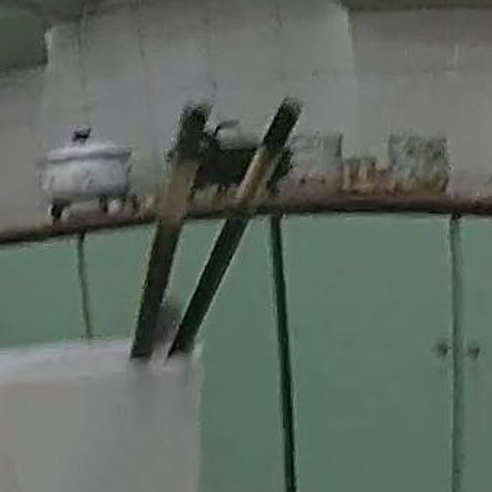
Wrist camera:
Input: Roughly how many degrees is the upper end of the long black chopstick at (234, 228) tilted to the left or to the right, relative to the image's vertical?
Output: Right by 24 deg
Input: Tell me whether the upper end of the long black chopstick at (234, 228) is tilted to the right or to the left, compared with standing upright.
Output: Right
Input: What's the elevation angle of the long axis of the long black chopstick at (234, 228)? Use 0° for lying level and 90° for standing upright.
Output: 61 deg
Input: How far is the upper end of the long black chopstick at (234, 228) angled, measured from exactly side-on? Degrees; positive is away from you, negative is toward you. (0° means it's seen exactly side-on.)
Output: -7
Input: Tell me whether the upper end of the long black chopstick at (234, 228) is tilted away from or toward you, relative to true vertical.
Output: Toward
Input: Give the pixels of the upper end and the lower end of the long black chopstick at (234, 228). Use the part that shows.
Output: (294, 100) and (176, 359)
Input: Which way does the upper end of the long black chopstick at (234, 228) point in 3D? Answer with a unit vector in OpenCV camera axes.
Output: [0.40, -0.91, -0.14]
